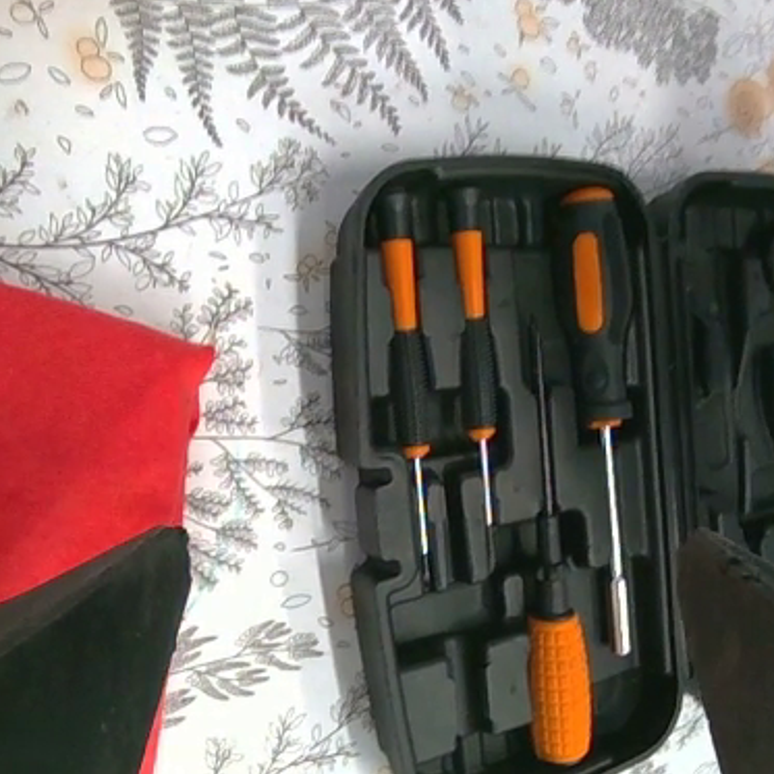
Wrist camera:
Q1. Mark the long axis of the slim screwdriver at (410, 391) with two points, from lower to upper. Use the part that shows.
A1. (428, 586) and (393, 191)

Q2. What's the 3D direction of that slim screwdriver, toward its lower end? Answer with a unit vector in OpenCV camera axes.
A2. [0.09, 1.00, 0.03]

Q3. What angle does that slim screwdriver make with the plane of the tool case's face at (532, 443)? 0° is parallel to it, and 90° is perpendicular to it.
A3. 1°.

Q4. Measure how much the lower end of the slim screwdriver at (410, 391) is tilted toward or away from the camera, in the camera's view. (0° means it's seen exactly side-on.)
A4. 3° away from the camera.

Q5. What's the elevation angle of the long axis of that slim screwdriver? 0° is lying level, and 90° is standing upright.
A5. 1°.

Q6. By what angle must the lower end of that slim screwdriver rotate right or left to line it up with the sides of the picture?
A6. Turn it 5° left.

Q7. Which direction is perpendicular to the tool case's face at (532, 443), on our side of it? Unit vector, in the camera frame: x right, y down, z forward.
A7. [0.48, -0.02, -0.88]

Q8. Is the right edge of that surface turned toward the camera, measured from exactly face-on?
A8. No.

